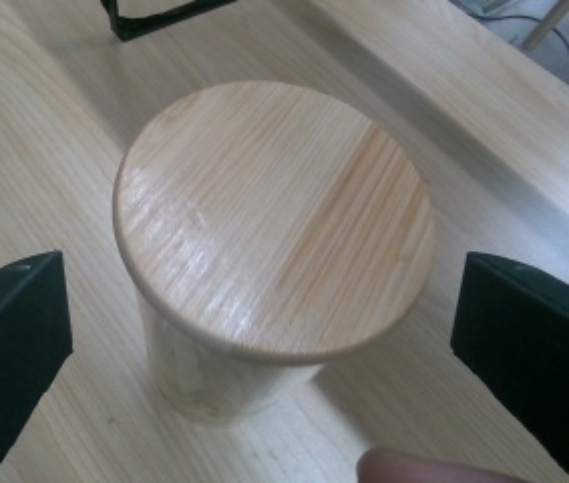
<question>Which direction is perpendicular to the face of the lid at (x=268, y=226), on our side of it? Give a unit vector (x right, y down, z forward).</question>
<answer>x=0.22, y=-0.45, z=-0.86</answer>
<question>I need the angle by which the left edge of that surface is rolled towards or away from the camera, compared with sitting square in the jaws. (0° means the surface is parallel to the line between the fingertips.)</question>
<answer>6 degrees towards</answer>
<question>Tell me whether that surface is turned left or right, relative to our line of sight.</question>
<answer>Right</answer>
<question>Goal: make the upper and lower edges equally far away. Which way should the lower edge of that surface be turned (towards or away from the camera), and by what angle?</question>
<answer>Turn it 30 degrees away from the camera</answer>
